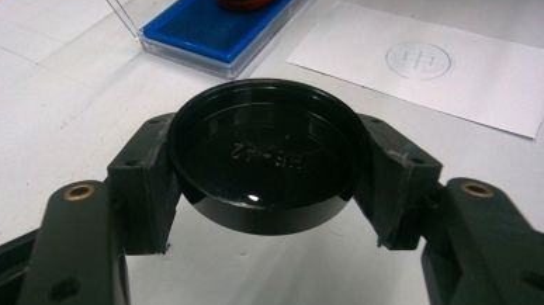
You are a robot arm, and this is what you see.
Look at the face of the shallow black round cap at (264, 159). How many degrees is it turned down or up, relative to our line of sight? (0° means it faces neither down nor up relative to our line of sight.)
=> 39° up
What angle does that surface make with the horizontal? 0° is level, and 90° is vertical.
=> 5°
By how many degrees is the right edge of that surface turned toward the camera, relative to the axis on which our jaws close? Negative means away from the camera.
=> 3
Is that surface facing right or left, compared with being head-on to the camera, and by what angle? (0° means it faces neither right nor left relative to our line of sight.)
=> 0°
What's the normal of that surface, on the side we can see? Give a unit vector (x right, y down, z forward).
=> (0.02, -0.65, -0.76)
